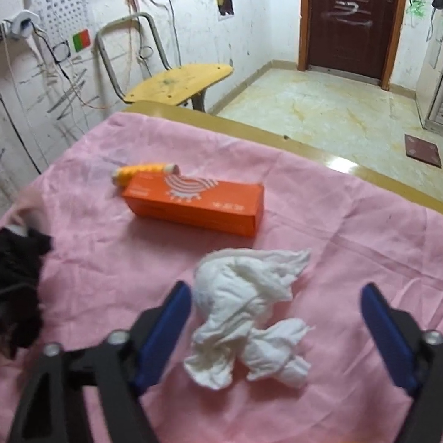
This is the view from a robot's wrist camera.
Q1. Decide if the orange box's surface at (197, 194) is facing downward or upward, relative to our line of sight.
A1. upward

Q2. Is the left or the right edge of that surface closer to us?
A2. the right edge

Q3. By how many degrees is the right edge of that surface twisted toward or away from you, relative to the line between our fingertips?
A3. 0°

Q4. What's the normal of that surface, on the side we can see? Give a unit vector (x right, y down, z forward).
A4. x=-0.16, y=-0.58, z=-0.80

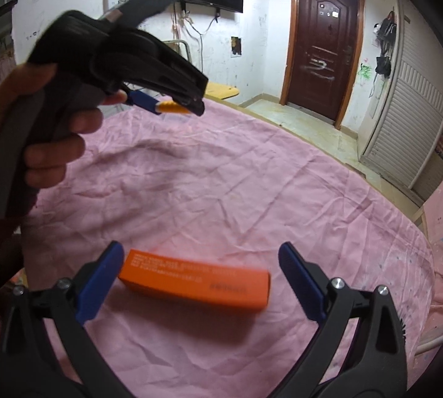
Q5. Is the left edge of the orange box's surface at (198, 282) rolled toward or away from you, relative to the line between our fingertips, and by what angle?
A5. away from me by 2°

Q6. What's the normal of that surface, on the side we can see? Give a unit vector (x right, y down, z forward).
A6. x=0.04, y=-0.69, z=-0.72

